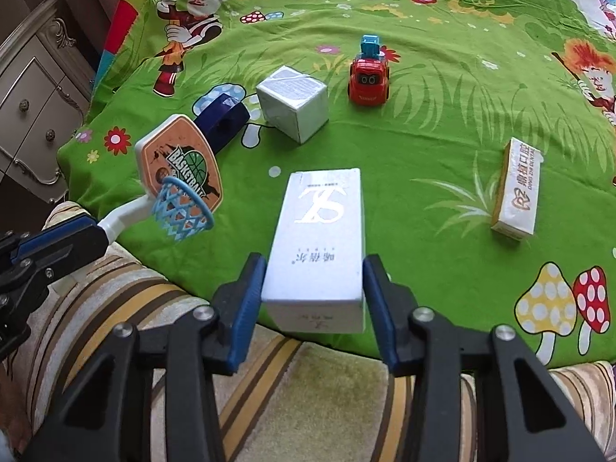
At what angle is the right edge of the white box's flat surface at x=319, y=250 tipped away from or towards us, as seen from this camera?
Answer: 11 deg towards us
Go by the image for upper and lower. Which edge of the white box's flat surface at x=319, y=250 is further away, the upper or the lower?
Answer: the upper edge
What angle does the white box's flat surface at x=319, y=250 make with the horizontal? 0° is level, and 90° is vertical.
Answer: 22 deg
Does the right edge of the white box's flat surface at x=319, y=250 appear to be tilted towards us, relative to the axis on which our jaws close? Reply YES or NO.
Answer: YES
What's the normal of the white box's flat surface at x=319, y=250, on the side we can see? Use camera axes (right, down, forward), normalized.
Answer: [-0.18, -0.66, -0.73]
